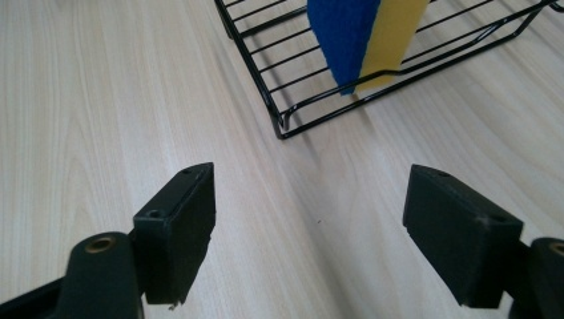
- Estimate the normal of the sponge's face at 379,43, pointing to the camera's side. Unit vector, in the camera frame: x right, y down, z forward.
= x=0.23, y=0.89, z=-0.39
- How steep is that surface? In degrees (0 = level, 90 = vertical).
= 90 degrees
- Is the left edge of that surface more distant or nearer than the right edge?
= nearer
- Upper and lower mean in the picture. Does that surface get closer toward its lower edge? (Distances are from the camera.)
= no
